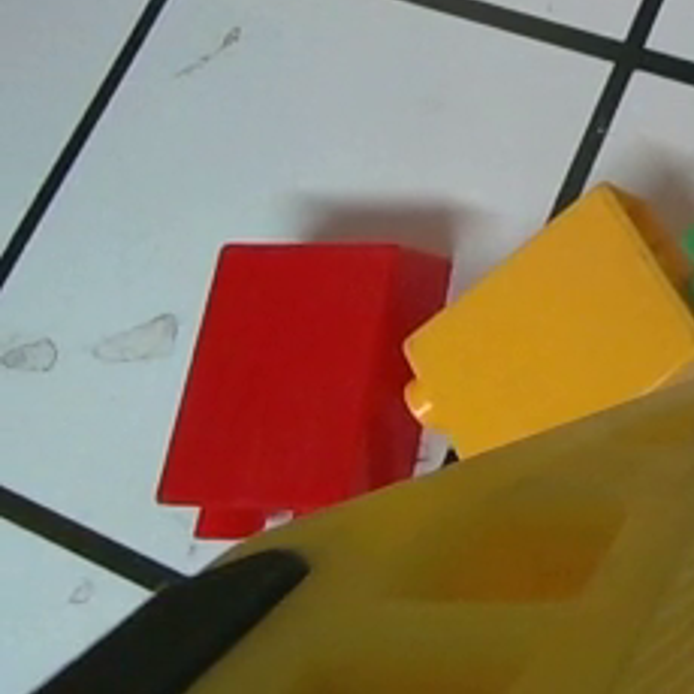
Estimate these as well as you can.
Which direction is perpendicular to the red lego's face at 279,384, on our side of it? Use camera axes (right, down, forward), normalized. [-0.59, -0.14, -0.79]
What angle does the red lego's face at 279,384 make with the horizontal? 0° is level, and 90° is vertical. 0 deg
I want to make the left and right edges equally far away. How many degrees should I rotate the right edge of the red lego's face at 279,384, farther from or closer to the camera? turn it farther from the camera by 39 deg
